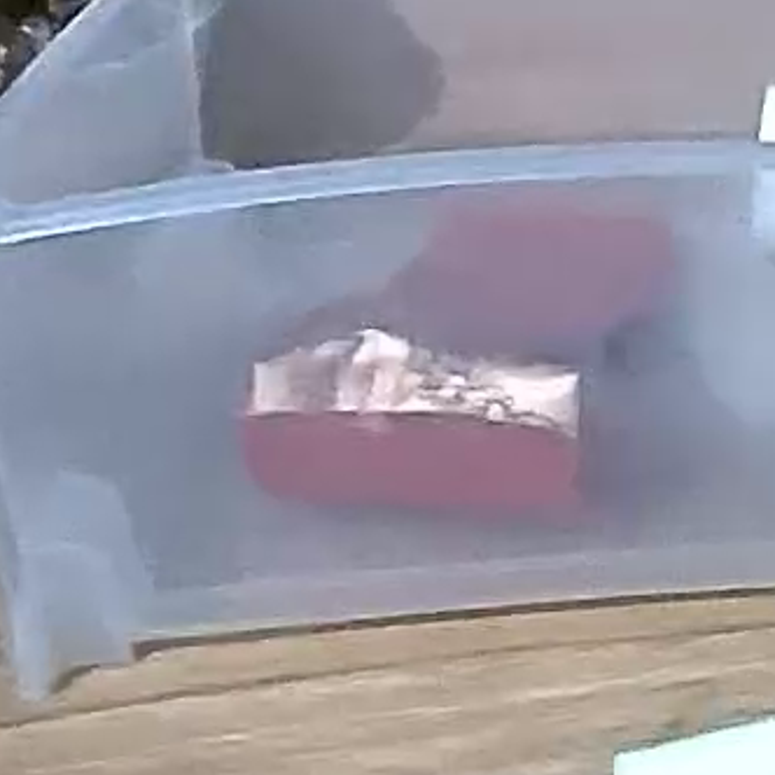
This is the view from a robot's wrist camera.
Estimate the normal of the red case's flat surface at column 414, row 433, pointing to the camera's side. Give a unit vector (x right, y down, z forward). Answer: [-0.02, 0.57, -0.82]
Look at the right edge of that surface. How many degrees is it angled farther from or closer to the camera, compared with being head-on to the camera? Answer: 0°
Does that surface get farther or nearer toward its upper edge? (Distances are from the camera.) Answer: Nearer
